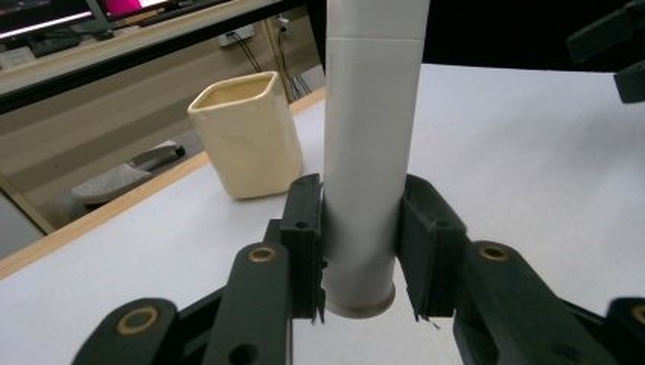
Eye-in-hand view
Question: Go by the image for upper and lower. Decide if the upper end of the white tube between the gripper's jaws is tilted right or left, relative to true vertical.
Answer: Right

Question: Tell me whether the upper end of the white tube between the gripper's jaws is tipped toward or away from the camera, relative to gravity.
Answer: Away

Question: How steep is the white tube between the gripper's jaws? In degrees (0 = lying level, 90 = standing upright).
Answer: 70 degrees

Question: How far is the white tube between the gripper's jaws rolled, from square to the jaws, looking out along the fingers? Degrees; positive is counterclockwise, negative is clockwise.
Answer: -1

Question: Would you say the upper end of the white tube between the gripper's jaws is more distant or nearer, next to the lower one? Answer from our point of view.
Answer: Nearer

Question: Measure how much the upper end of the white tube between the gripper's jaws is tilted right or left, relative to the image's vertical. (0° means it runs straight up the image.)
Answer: Right by 4 degrees

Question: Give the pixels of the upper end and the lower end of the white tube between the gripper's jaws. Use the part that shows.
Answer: <375, 0> and <354, 317>

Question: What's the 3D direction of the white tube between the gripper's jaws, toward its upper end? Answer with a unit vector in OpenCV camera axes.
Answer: [0.02, -0.94, -0.34]

